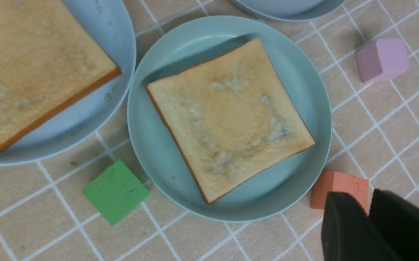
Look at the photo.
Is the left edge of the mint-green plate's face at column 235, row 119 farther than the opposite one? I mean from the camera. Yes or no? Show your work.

Normal (right, down, forward): (0.18, -0.21, -0.96)
Result: No

